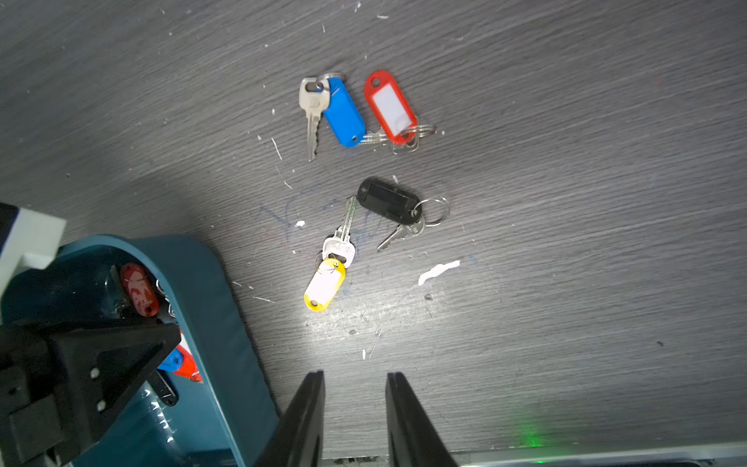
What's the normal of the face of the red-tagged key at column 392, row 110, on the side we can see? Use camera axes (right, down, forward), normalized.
[-0.14, 0.17, -0.97]
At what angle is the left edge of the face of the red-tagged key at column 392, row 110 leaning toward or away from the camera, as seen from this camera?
away by 4 degrees
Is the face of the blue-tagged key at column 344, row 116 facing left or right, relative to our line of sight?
left
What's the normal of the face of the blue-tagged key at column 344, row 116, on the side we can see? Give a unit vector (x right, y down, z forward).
[-0.23, 0.21, -0.95]
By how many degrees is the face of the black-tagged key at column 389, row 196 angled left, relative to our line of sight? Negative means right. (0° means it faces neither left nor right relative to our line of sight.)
5
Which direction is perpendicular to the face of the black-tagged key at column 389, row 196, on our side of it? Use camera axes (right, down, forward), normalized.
[-0.15, -0.02, -0.99]
